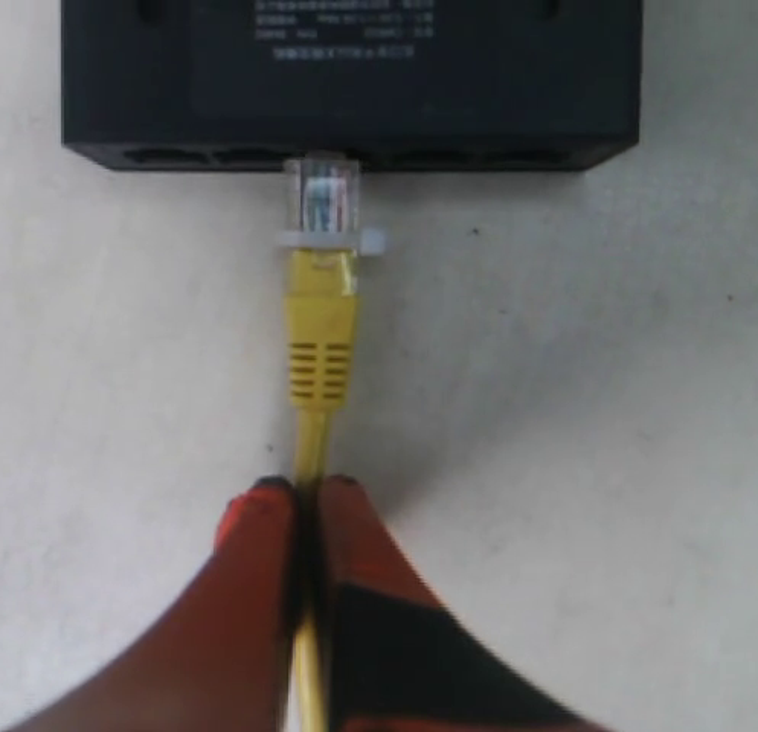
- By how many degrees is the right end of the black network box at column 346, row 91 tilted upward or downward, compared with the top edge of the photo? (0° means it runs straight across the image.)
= Downward by 2°.
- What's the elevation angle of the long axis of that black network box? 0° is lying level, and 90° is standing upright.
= 1°.
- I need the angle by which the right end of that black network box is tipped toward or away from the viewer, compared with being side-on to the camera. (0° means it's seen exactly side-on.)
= 0°.
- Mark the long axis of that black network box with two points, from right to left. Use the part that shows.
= column 643, row 101 and column 59, row 79
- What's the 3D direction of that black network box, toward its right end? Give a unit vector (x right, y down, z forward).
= (1.00, 0.05, 0.06)
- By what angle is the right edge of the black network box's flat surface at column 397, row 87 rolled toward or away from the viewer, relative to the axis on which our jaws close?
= Toward the viewer by 4°.
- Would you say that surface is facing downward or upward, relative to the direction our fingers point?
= Upward.
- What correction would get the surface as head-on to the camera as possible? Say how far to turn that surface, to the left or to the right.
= Turn it to the left by 3°.
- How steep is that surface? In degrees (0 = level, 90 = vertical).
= 3°.
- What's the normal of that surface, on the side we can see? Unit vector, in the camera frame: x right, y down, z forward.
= (0.04, 0.14, -0.99)
